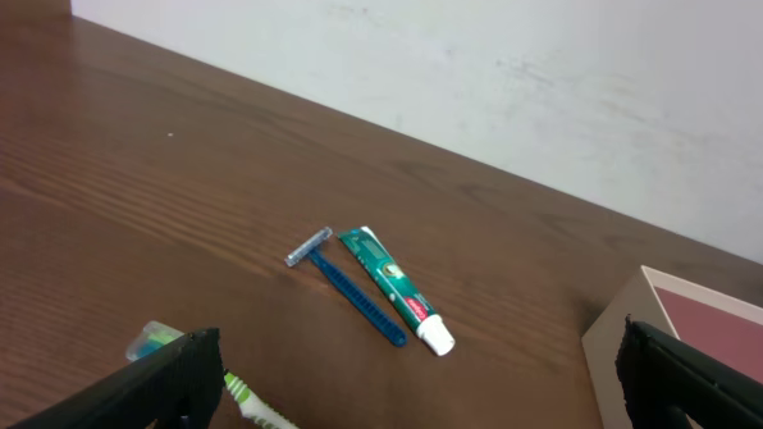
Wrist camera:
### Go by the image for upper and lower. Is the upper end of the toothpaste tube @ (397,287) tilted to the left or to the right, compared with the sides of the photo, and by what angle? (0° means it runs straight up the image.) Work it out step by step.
Ends: upper (349,225); lower (448,352)
Result: 38 deg left.

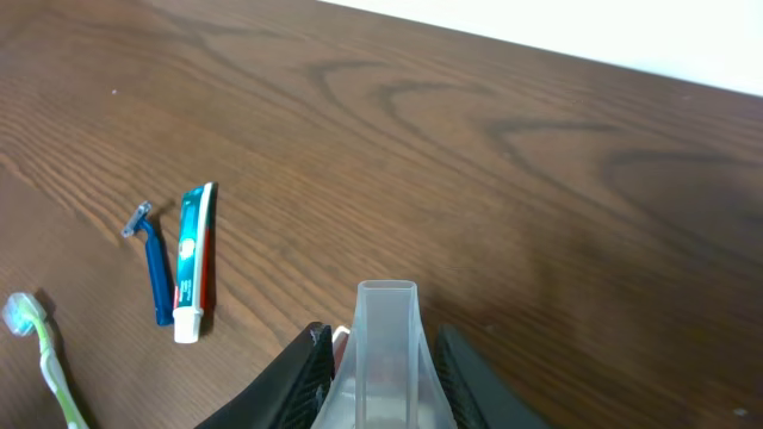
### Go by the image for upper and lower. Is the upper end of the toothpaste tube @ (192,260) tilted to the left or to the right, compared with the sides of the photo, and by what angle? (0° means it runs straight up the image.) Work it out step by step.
Ends: upper (198,181); lower (185,343)
Result: 4 deg right.

